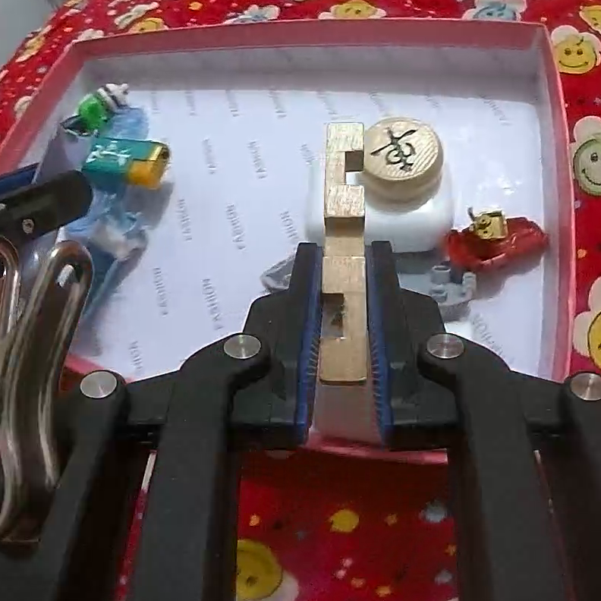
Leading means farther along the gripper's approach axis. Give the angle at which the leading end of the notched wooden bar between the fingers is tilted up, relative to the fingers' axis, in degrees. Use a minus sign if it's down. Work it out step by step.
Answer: Ends: upper <343, 123>; lower <345, 384>
Axis, lower to upper (right, down, forward): [0.04, -0.93, 0.36]
Fingers: [0.09, -0.57, 0.81]
Result: 34
